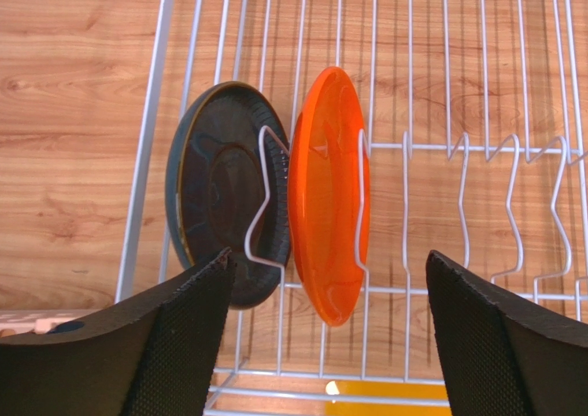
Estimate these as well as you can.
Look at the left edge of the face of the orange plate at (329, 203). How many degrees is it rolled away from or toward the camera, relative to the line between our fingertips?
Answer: toward the camera by 73 degrees
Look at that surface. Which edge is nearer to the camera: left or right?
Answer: the left edge
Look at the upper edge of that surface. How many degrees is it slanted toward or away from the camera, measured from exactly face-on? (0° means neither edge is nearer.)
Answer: away from the camera by 3 degrees
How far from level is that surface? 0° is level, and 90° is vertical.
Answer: 74 degrees
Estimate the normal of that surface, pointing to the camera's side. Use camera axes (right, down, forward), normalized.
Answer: [0.92, -0.01, -0.39]
